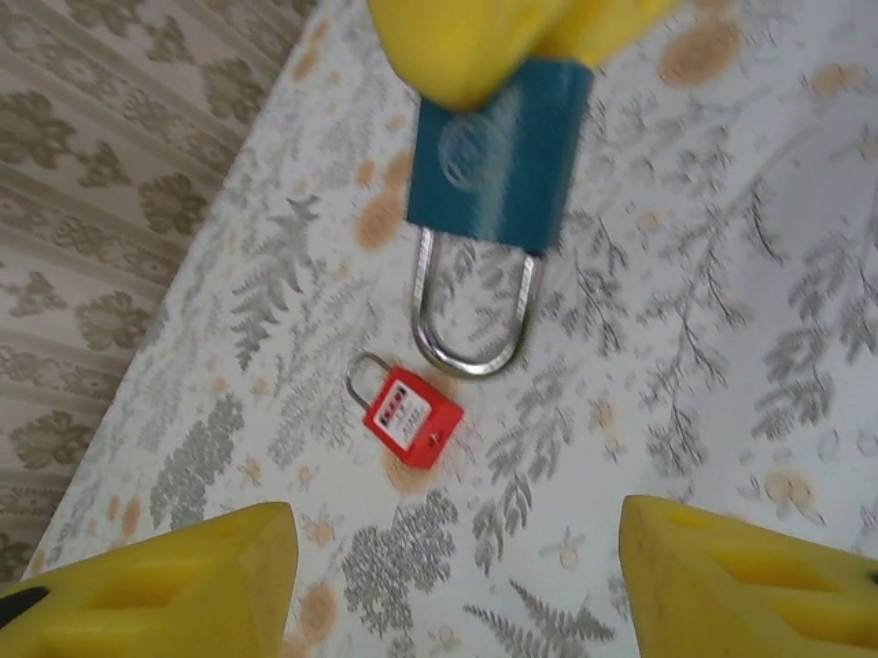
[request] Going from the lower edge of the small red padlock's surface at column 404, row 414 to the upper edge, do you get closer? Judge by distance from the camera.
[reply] No.
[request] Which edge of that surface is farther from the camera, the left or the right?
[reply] Left.
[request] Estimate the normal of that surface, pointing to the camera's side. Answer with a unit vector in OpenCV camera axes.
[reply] x=-0.59, y=-0.32, z=-0.74
